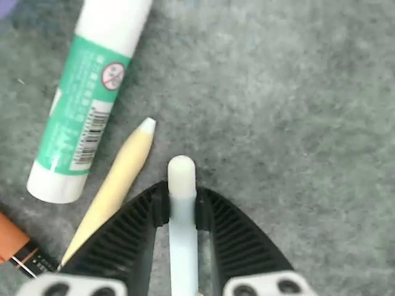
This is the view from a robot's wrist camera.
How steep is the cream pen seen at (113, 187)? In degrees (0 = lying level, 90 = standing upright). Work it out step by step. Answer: Ends: lower (65, 266); upper (154, 120)
Axis, upper to lower (right, down, forward): [-0.53, 0.85, 0.08]
Up: [-0.04, 0.22, -0.98]
Result: 8°
